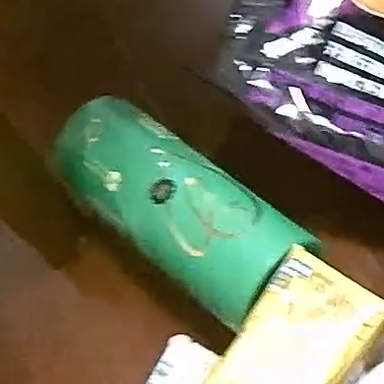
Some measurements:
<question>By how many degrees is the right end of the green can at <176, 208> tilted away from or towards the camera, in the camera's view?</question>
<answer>Towards by 37°</answer>
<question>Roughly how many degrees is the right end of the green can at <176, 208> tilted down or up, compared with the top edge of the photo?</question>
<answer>Down by 40°</answer>
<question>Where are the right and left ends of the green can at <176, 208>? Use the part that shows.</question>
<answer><286, 298> and <69, 116></answer>
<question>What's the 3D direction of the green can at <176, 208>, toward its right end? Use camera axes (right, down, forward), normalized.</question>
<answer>(0.64, 0.50, -0.58)</answer>
